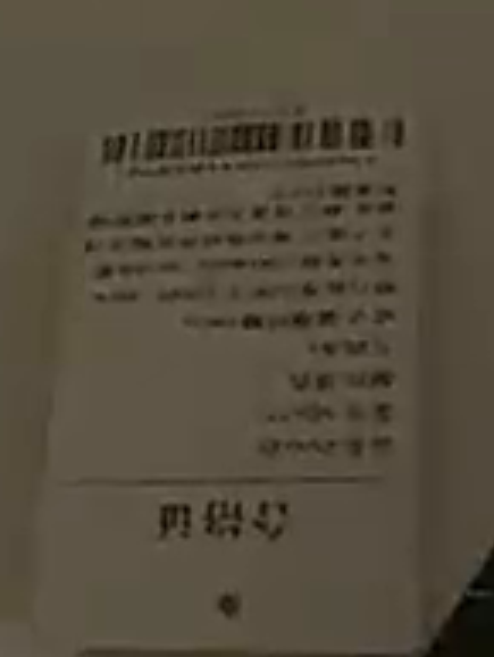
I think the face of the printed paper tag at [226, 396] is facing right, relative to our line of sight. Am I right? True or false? false
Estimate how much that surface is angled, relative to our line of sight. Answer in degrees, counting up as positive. 42
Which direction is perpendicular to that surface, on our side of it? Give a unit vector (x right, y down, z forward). (-0.15, -0.67, -0.73)
